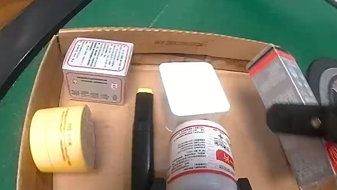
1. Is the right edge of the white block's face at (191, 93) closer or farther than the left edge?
Farther.
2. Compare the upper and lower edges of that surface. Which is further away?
Upper.
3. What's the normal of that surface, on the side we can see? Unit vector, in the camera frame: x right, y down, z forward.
(0.21, -0.57, -0.79)
